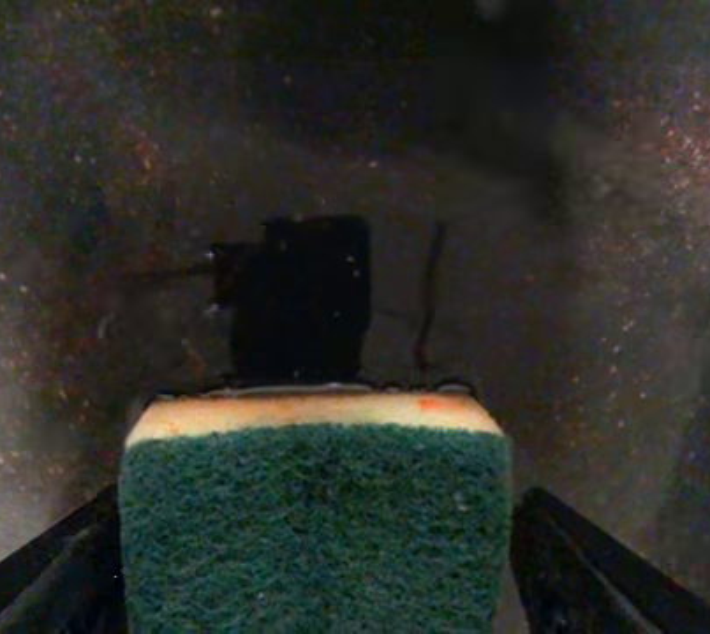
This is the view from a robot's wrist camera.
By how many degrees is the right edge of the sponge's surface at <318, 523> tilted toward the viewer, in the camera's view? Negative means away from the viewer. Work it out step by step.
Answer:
Normal (right, down, forward): x=0.12, y=0.06, z=-0.99
Result: -3
